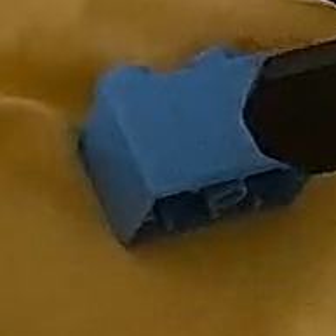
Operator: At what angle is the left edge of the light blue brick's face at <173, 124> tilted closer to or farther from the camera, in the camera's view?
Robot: Closer by 14 deg.
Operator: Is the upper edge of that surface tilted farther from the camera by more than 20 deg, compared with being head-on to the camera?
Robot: Yes.
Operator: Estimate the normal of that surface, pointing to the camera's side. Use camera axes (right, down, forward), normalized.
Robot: (0.20, -0.53, -0.82)
